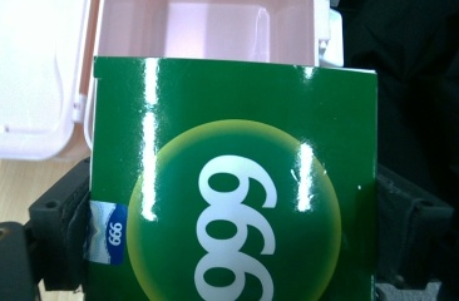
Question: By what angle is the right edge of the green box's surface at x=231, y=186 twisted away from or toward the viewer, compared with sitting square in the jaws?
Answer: Toward by 1 degree

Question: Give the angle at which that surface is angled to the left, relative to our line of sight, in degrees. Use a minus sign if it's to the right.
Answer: -7

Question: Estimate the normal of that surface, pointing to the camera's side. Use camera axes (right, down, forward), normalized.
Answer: (0.11, -0.03, -0.99)

